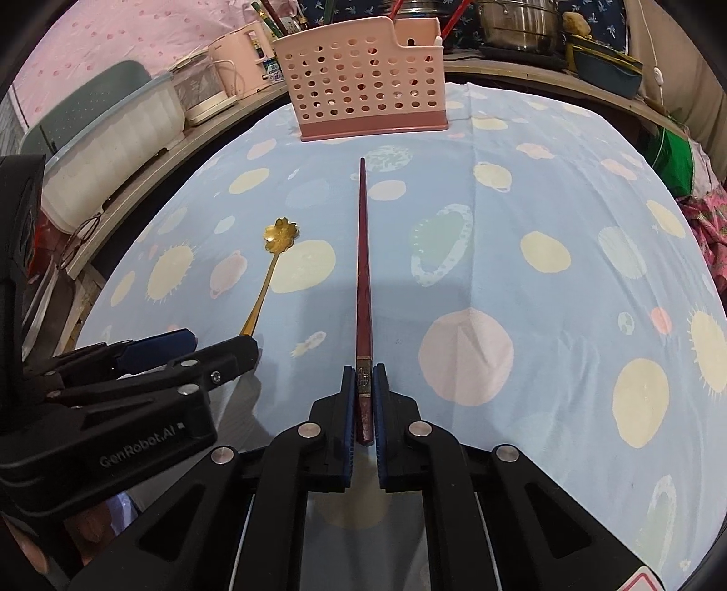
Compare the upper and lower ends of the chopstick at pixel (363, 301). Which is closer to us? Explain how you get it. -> Ends: upper (362, 157); lower (365, 445)
Axis, lower to upper (right, down, forward): (-0.01, -0.78, 0.63)
Result: the lower end
